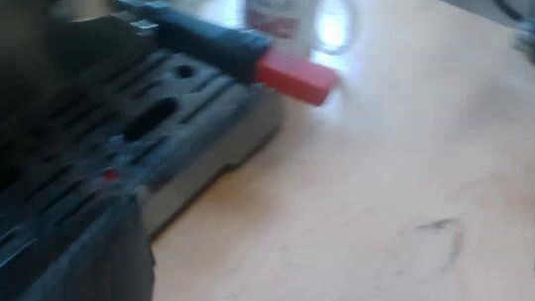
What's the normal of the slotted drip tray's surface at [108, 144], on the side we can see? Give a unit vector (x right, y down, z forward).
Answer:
[0.03, -0.68, -0.73]
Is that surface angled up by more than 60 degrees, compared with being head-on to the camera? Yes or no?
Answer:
No.
